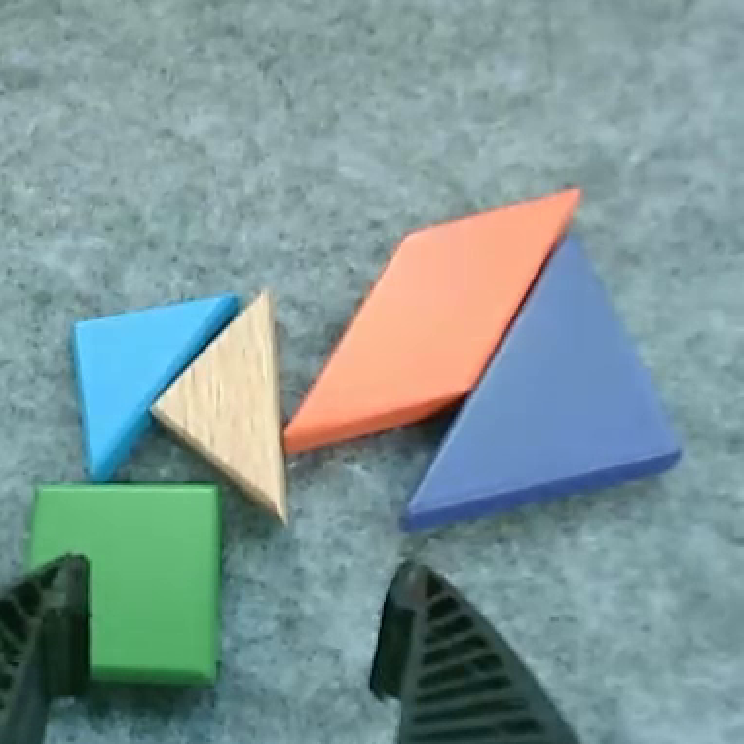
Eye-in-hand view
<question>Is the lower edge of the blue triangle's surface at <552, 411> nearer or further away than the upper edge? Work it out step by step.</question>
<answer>Normal (right, down, forward): x=0.01, y=-0.45, z=-0.89
Result: Nearer</answer>
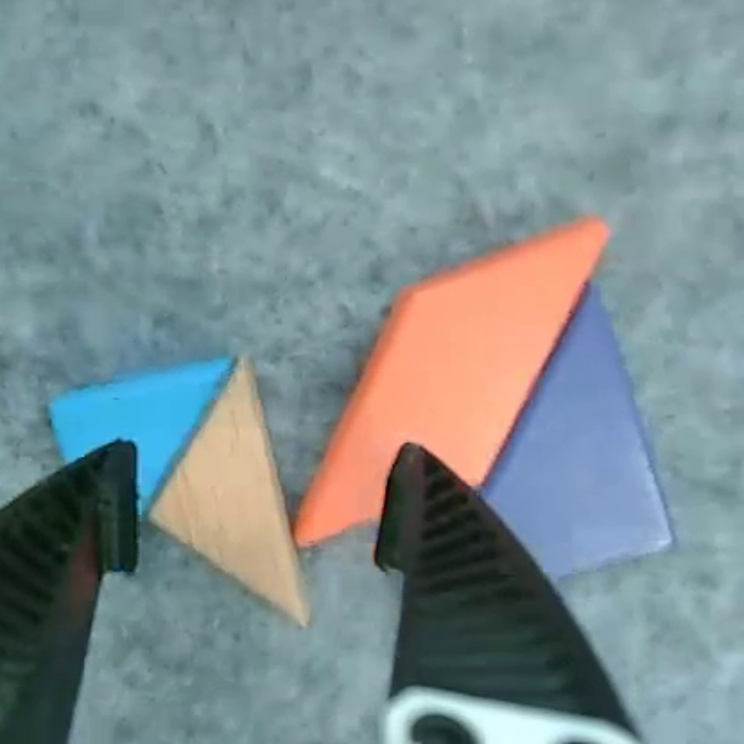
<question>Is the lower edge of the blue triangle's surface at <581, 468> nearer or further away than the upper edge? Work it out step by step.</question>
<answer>Normal (right, down, forward): x=0.10, y=0.24, z=-0.97
Result: Further away</answer>
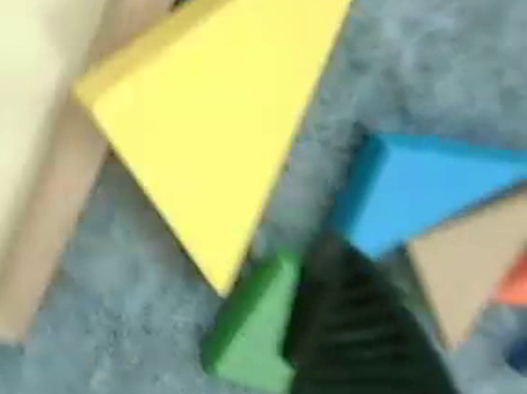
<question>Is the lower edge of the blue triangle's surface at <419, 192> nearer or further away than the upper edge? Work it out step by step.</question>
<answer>Normal (right, down, forward): x=0.31, y=0.54, z=-0.78
Result: Further away</answer>
